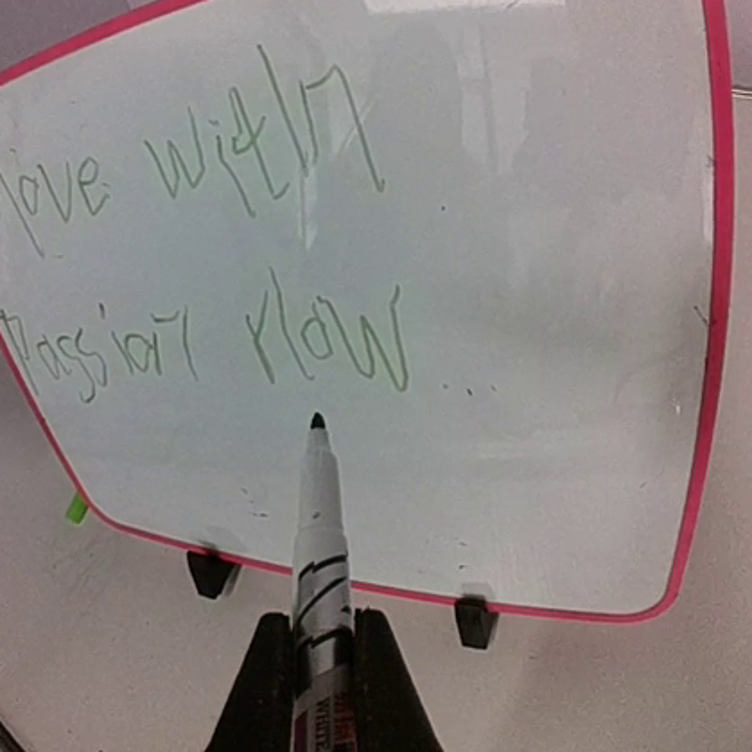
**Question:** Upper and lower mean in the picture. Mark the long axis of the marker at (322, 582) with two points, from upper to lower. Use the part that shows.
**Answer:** (318, 413) and (326, 751)

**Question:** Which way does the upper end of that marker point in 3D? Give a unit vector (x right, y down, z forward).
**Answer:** (-0.09, -0.49, 0.87)

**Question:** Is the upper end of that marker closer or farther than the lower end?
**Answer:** farther

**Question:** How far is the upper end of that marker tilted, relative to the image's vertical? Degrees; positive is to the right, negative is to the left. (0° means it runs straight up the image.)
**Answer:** -1

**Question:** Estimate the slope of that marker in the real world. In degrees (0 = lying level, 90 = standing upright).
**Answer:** 23°

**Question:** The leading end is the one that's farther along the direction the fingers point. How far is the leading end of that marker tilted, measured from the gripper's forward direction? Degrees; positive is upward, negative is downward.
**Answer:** -2

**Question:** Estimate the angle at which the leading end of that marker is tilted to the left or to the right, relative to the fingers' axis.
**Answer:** left by 1°

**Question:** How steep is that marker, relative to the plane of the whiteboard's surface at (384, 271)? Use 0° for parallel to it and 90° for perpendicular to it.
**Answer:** 63°

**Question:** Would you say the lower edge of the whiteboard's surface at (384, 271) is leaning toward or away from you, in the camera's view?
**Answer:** away

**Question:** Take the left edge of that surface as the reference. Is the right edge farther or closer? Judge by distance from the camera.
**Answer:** closer

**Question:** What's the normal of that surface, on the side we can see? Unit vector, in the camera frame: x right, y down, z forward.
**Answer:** (-0.34, 0.59, -0.74)

